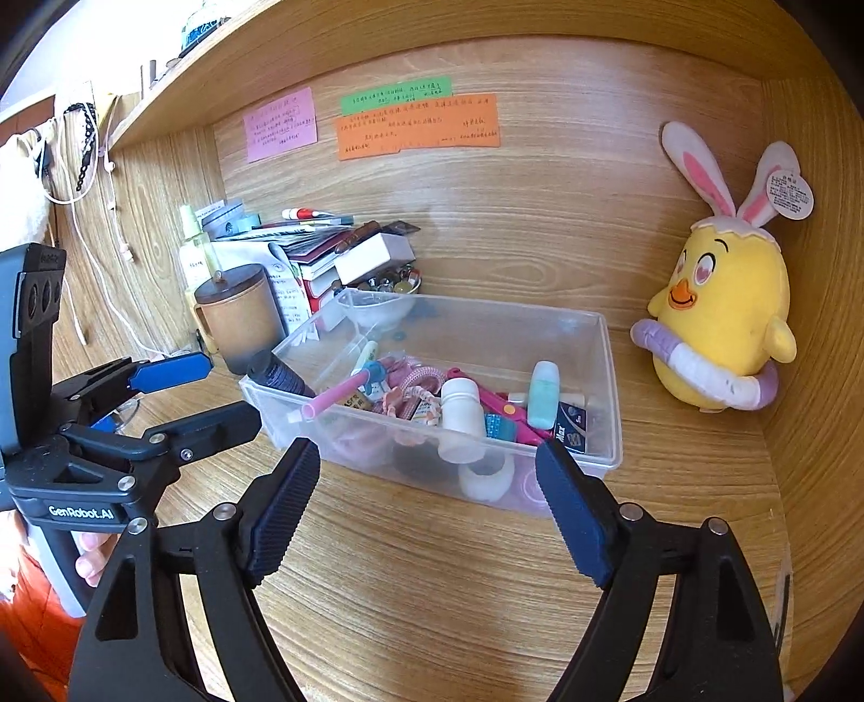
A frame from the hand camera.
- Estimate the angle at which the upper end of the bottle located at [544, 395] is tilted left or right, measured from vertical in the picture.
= right by 3°
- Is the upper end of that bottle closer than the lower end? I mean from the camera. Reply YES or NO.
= NO
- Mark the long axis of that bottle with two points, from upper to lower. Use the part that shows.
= [546, 360] and [541, 429]
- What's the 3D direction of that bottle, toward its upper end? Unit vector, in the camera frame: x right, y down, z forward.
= (0.28, -0.63, 0.73)
